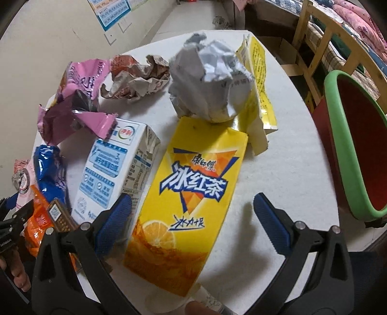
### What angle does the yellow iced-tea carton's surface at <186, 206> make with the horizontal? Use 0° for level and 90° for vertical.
1 deg.

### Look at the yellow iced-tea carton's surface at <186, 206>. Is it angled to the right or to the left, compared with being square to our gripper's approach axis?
To the left.

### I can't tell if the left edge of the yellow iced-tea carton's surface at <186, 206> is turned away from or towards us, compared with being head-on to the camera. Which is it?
Away from us.

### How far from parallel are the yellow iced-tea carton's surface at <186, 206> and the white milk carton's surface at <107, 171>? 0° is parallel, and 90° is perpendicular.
1 deg.

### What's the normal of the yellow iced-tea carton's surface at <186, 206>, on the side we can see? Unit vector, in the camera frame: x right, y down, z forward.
x=-0.13, y=-0.31, z=-0.94

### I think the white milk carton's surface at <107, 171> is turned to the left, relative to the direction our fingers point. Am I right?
Yes.

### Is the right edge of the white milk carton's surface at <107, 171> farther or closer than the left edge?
Closer.

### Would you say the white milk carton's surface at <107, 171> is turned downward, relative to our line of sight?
No.

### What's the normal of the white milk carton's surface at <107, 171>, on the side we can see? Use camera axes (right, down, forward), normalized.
x=-0.12, y=-0.29, z=-0.95

